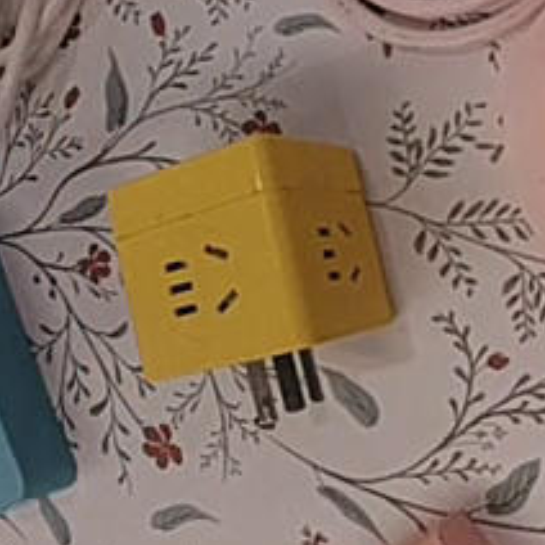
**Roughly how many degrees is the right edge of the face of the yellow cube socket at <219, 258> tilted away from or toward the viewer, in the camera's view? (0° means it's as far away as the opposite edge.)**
Toward by 33°

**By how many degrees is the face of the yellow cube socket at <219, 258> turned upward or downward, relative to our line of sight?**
Down by 3°

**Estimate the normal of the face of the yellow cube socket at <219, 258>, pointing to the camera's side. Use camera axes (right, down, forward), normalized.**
x=-0.50, y=0.06, z=-0.87

